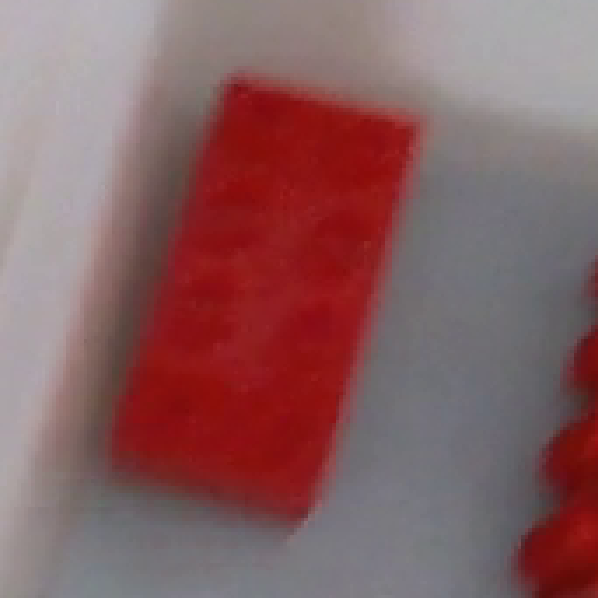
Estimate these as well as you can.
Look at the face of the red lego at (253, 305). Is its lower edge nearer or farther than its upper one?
nearer
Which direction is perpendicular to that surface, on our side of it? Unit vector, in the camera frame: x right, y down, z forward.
(0.13, -0.30, -0.94)
